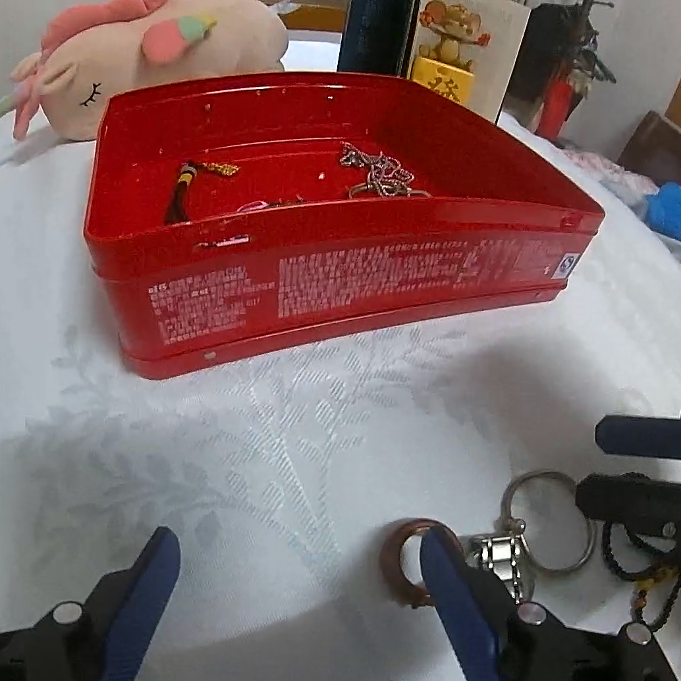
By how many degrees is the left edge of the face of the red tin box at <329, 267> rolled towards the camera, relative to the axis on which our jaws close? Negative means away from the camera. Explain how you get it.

Normal (right, down, forward): x=0.38, y=0.72, z=-0.58
Line between the fingertips: x=0.99, y=0.02, z=0.11
Result: 19

